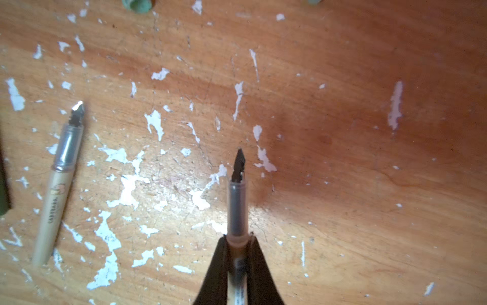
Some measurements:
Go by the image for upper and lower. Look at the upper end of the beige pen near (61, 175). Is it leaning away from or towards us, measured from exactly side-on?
towards

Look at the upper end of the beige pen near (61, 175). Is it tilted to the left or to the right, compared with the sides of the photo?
right

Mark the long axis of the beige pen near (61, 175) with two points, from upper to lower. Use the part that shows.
(80, 100) and (38, 266)

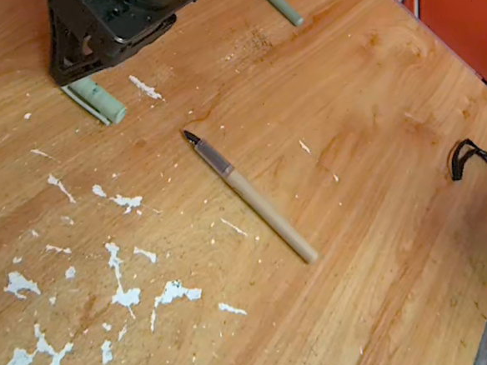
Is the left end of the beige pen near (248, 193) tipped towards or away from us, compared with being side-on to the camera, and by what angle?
1 deg towards

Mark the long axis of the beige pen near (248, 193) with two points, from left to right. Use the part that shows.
(185, 130) and (315, 260)

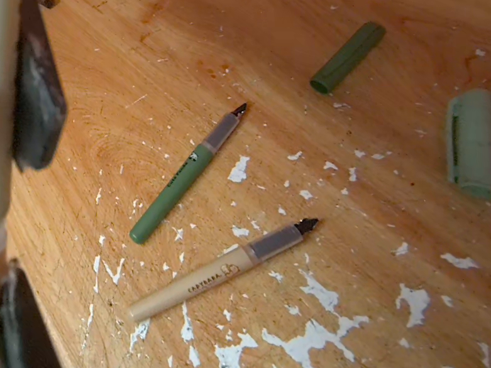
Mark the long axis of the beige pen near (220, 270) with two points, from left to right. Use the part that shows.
(130, 315) and (319, 221)

